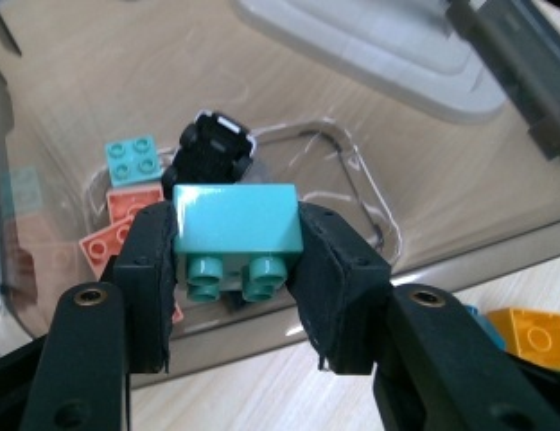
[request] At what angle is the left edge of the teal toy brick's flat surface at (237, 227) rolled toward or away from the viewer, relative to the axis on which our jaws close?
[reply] 0°.
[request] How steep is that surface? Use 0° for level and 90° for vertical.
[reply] 8°.
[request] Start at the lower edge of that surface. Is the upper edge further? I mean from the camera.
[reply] Yes.
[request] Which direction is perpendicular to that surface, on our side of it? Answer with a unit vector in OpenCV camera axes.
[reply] x=0.18, y=-0.50, z=-0.84
